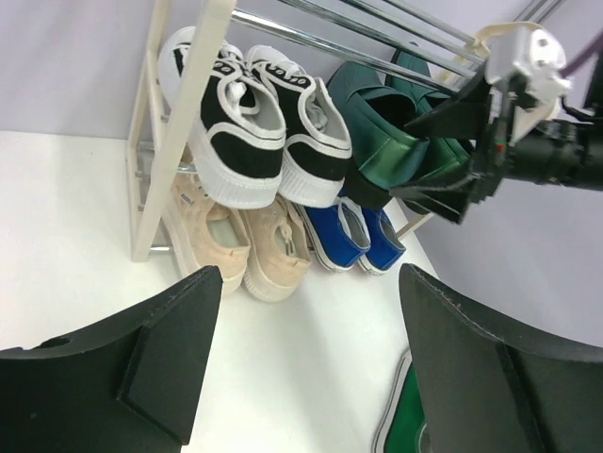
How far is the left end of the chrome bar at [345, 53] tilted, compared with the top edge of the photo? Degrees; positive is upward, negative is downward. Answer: 19
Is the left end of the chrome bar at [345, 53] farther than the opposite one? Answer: nope
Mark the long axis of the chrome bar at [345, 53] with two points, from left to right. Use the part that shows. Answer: [232, 14] and [455, 92]
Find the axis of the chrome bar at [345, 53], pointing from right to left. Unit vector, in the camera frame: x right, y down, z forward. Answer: x=-0.84, y=-0.01, z=-0.54
